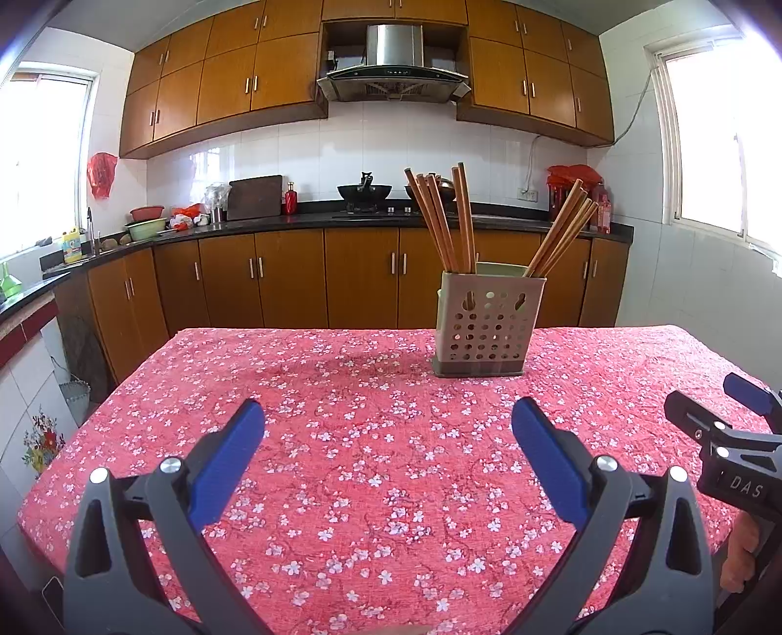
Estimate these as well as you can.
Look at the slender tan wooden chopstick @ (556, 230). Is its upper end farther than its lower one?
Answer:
No
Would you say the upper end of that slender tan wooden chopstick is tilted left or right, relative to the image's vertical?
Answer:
Right
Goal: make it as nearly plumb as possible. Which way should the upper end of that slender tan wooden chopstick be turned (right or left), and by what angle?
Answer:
Turn it left by 24°
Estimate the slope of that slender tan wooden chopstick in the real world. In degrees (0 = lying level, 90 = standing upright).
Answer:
65°
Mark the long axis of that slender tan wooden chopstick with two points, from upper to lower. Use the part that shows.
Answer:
(583, 181) and (526, 277)
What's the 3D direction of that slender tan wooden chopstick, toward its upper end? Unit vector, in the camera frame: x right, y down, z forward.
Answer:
[0.30, -0.71, -0.64]
